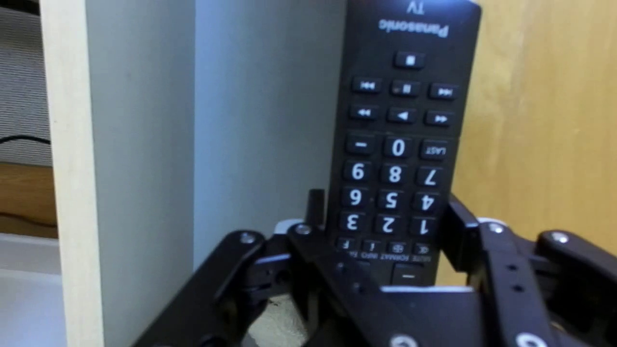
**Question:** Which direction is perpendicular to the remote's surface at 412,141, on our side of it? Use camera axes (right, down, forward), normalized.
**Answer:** [0.00, 0.20, -0.98]

